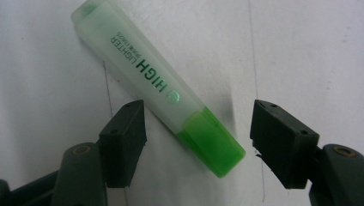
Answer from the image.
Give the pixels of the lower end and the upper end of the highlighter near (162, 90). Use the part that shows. (233, 166) and (81, 4)
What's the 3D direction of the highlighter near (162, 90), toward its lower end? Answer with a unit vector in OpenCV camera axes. (0.67, 0.72, 0.18)
